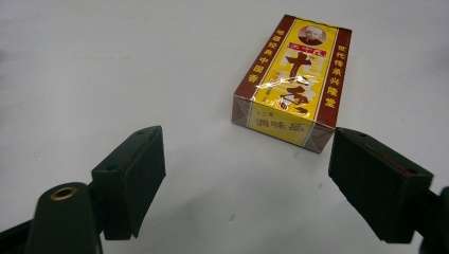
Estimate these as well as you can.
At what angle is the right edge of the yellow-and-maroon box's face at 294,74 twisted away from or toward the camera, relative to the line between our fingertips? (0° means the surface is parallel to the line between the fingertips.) away from the camera by 3°
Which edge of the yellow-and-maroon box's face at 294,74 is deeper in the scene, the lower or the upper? the upper edge
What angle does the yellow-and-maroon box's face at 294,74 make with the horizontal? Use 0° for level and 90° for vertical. 0°
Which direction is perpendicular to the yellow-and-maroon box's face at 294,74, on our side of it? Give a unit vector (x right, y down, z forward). x=0.04, y=-0.63, z=-0.77
